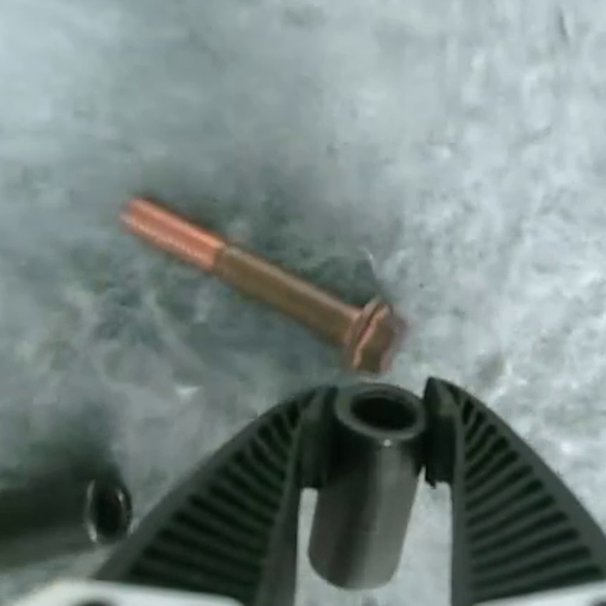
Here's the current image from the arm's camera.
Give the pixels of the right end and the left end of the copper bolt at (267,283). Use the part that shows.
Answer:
(397,350) and (124,209)
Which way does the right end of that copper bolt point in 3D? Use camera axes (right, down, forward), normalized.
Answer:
x=0.84, y=0.45, z=-0.30
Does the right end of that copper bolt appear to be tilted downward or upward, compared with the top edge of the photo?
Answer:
down
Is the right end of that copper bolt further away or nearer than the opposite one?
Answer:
nearer
